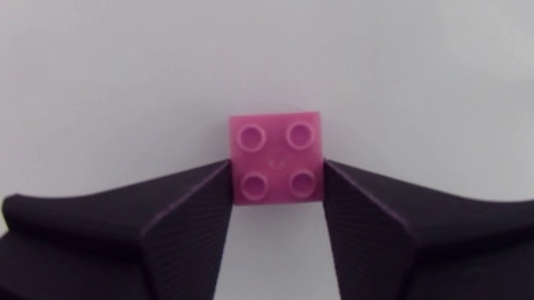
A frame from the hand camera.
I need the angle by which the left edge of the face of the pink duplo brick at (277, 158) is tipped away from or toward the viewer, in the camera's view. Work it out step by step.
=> Normal (right, down, forward): x=-0.03, y=0.08, z=-1.00
Result: 0 deg
